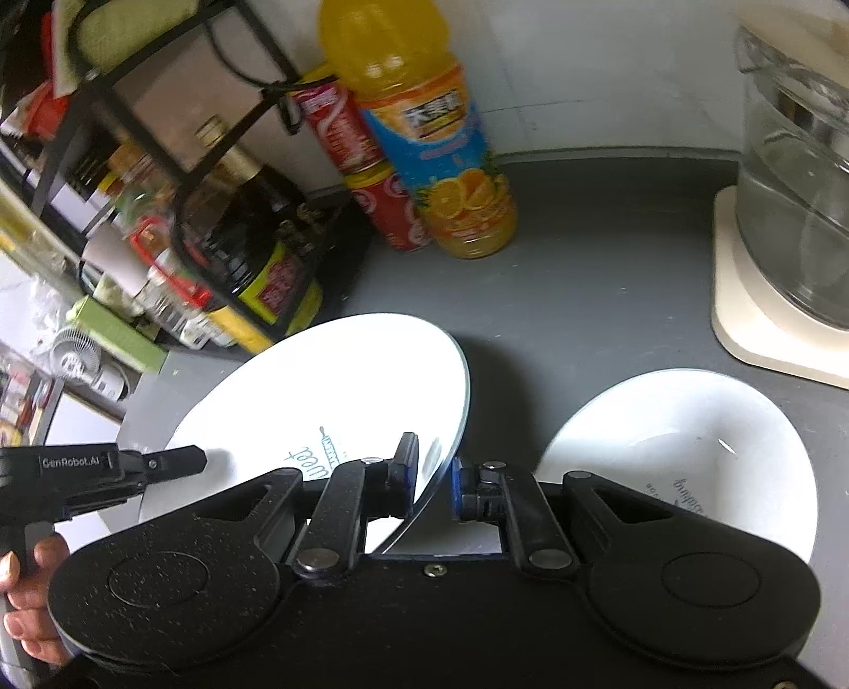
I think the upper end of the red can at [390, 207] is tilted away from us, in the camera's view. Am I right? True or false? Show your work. Ends: upper [365, 164]; lower [414, 250]
Axis, lower to upper (right, down, forward): x=-0.38, y=-0.54, z=-0.75
Result: false
